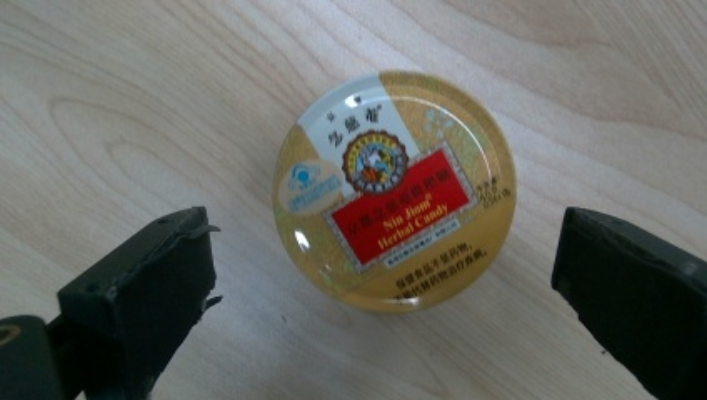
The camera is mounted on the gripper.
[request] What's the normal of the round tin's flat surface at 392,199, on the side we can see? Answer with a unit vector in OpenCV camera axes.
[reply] x=0.04, y=0.17, z=-0.99
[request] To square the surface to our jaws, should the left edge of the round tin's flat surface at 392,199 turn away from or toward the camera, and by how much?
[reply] Turn it 2 deg away from the camera
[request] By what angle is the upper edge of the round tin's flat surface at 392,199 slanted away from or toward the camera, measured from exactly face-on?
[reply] 9 deg toward the camera
